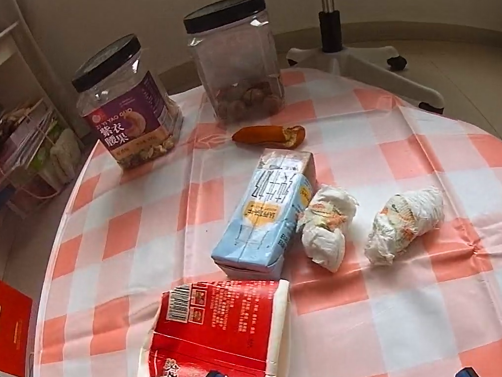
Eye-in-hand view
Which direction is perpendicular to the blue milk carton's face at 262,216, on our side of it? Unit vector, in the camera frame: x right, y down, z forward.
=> x=-0.22, y=-0.64, z=-0.74
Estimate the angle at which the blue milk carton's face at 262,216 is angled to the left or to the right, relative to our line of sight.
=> Left by 14°
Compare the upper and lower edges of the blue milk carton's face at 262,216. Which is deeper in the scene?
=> Upper
